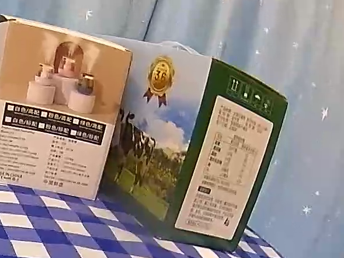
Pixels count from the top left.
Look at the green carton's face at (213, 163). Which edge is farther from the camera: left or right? The right edge.
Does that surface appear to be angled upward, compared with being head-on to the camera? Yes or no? No.
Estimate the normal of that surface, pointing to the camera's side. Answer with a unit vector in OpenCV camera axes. x=0.54, y=0.27, z=-0.80
